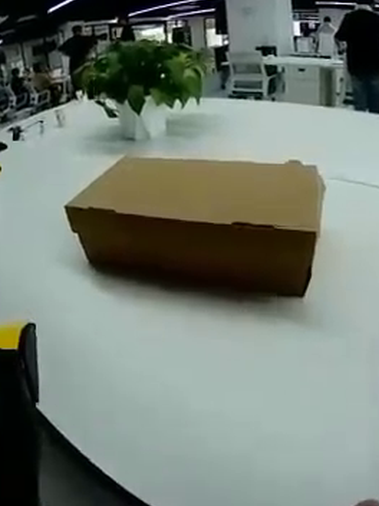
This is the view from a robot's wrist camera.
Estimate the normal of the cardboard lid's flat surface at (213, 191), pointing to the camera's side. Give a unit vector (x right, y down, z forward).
(-0.12, -0.77, -0.63)
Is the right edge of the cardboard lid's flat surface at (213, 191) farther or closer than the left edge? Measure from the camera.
Closer
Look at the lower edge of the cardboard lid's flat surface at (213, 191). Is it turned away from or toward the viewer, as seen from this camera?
Toward
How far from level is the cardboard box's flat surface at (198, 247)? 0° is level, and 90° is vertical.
90°
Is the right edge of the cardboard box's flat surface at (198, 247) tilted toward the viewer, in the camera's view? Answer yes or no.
Yes
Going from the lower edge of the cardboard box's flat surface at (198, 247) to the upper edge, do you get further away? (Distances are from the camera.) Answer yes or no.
No
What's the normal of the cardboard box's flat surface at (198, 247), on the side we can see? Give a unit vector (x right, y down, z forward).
(-0.34, 0.64, -0.69)
